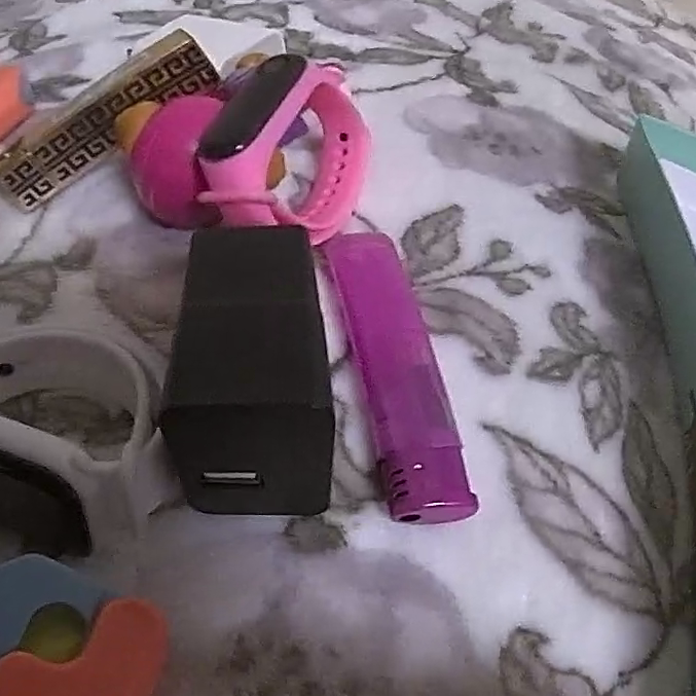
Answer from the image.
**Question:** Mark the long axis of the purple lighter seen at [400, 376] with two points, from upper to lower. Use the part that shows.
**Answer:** [352, 230] and [436, 525]

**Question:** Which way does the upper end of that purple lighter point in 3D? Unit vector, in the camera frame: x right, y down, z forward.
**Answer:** (-0.19, -0.80, 0.57)

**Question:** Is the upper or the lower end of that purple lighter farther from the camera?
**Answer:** Upper.

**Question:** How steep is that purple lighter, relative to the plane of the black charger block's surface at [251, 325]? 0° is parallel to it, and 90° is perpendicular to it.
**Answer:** 6°.

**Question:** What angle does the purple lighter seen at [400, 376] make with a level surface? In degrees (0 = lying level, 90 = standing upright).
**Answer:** 0°.

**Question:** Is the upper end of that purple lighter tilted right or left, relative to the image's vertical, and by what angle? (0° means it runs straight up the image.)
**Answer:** Left by 16°.

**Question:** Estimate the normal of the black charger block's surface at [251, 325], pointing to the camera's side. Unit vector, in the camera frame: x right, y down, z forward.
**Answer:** (0.07, -0.67, -0.74)

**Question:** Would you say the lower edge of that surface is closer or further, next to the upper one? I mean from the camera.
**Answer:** Closer.

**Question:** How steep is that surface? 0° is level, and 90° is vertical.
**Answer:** 5°.

